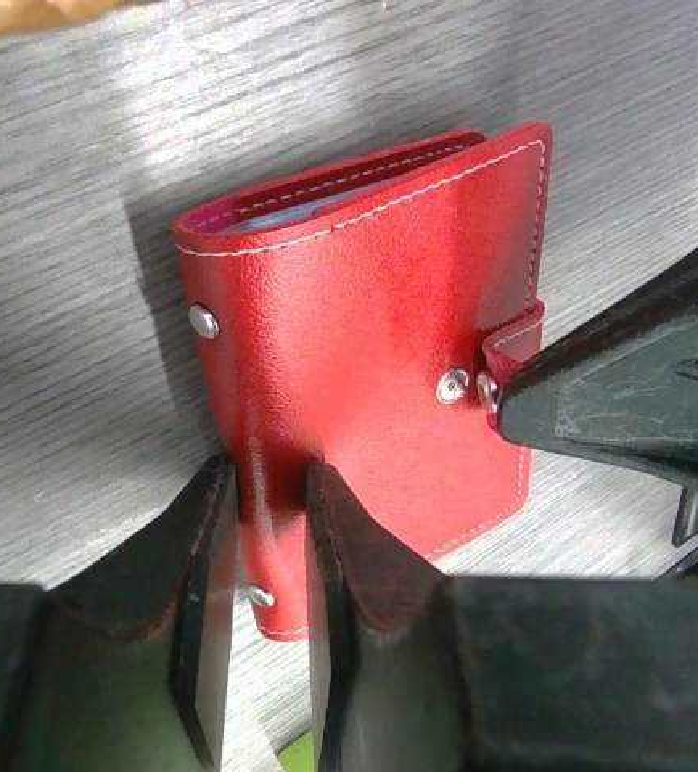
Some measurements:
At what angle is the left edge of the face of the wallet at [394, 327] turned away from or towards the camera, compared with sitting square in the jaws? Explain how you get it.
Normal (right, down, forward): (0.56, 0.44, -0.70)
Line between the fingertips: (0.99, 0.00, 0.11)
Result: 29 deg towards the camera.

